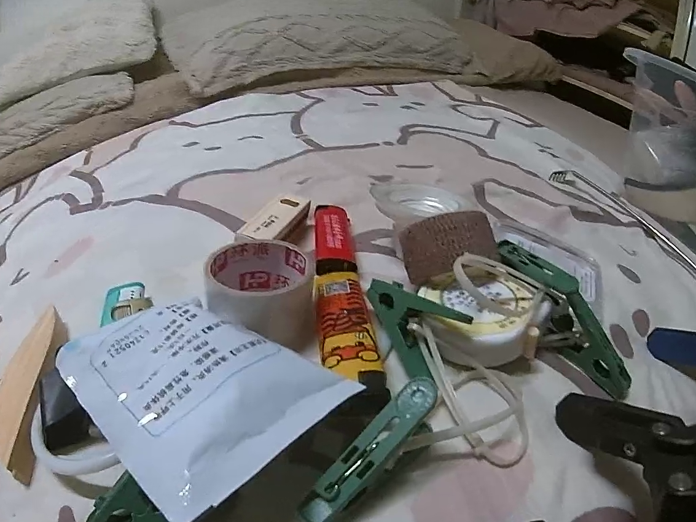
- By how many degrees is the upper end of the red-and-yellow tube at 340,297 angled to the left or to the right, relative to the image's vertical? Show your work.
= Ends: upper 326,204; lower 354,391
Result: left by 8 degrees
